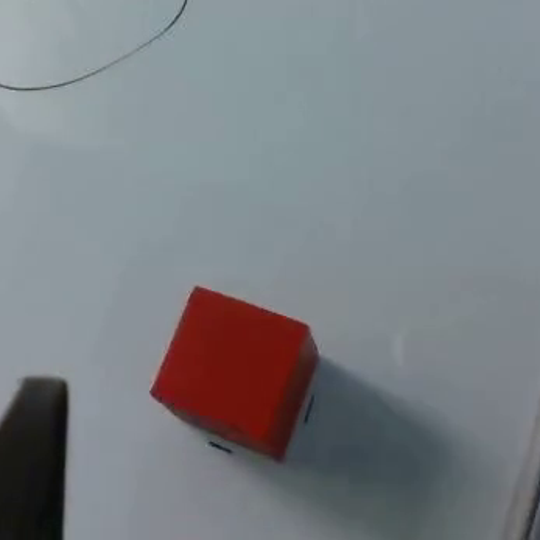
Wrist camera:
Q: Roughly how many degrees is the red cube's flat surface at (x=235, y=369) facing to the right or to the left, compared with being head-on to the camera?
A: to the left by 10°
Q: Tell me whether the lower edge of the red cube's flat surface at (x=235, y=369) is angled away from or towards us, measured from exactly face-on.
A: towards us
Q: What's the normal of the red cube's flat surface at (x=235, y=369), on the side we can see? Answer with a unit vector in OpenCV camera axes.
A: (-0.14, -0.35, -0.93)
